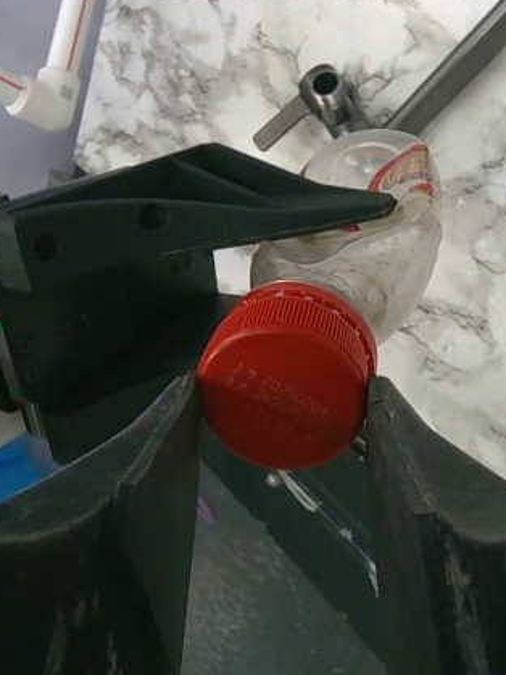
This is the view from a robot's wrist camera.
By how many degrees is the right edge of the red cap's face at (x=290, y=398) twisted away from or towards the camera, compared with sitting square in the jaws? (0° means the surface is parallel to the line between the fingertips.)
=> towards the camera by 3 deg
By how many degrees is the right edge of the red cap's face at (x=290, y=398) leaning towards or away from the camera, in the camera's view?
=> towards the camera by 7 deg
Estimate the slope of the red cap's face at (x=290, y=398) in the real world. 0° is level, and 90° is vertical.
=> 41 deg
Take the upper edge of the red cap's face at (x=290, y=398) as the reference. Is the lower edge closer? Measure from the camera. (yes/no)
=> no
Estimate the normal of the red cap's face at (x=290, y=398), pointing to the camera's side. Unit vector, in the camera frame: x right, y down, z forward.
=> [-0.15, 0.41, -0.90]
